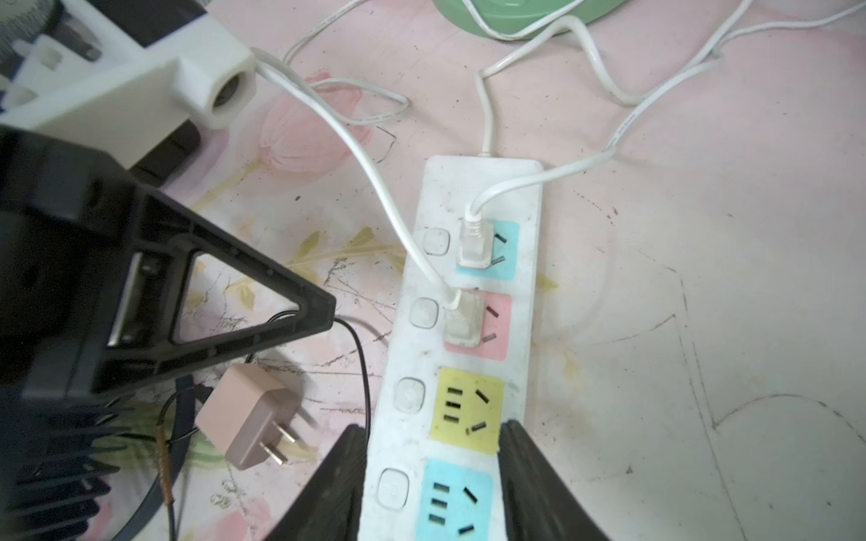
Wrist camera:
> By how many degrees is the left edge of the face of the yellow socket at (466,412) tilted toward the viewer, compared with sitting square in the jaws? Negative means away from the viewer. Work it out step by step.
Normal (right, down, forward): x=-0.17, y=-0.30, z=-0.94
Line between the fingertips: x=1.00, y=0.01, z=0.01
Result: -10
